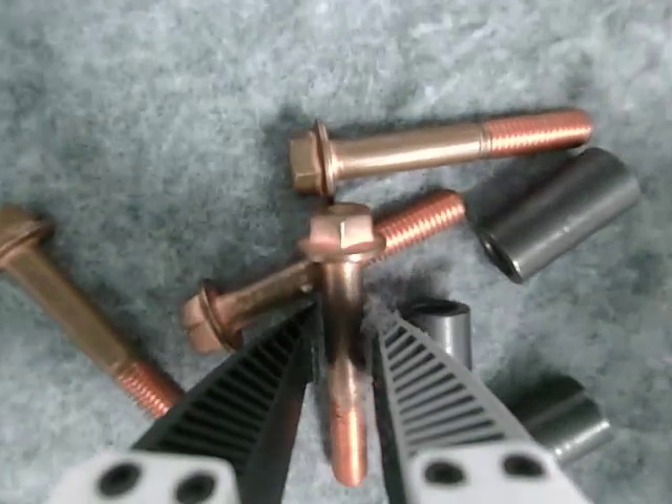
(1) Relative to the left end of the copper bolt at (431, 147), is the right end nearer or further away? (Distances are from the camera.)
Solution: Further away
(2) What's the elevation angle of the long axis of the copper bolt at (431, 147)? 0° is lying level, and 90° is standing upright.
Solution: 4 degrees
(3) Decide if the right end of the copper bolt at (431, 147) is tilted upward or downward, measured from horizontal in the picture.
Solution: Upward
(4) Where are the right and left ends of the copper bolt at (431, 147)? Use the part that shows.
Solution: (592, 123) and (291, 169)
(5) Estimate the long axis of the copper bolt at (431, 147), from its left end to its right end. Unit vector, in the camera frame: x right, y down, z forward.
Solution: (0.98, -0.17, 0.11)
